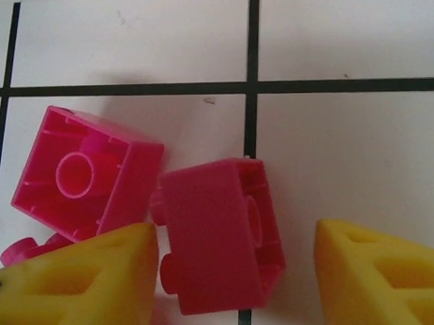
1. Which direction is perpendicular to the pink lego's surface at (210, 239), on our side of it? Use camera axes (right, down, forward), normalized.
(-0.24, 0.12, -0.96)
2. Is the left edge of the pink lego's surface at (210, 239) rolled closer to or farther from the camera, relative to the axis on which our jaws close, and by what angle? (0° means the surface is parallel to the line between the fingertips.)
11 deg farther
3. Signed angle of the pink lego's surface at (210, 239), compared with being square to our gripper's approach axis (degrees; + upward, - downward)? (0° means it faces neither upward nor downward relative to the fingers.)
29
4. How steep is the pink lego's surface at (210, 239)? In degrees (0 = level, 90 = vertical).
8 deg
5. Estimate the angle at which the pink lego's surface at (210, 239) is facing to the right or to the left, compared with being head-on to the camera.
15 deg left
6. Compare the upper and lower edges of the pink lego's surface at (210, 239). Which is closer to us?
upper
